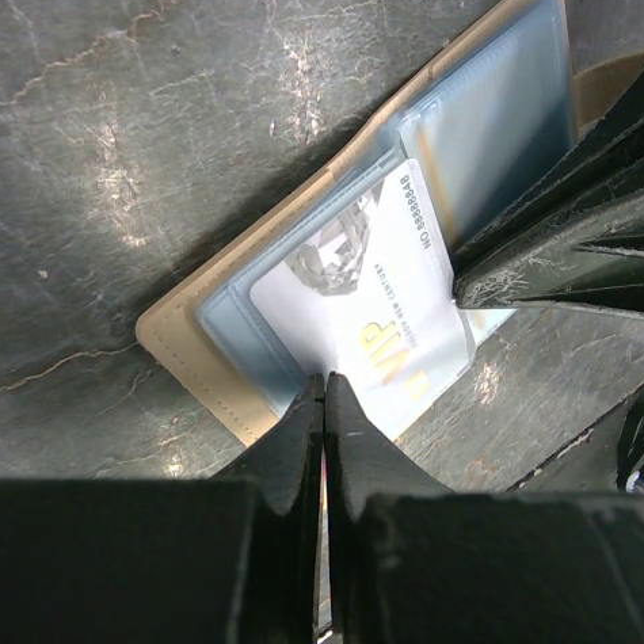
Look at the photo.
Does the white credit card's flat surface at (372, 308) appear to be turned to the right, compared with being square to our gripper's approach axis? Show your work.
Normal (right, down, forward): [0.56, 0.42, -0.72]
Fingers: [0.01, -0.76, 0.65]
Result: Yes
